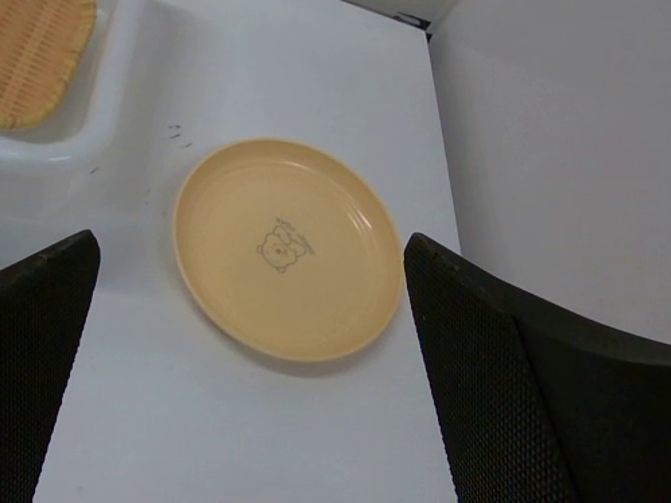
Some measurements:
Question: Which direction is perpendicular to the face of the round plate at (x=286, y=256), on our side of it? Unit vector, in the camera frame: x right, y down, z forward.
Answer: x=0.42, y=-0.41, z=-0.81

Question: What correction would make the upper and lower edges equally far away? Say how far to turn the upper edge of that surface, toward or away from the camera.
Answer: Turn it 26 degrees toward the camera.

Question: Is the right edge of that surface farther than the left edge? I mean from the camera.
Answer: Yes.

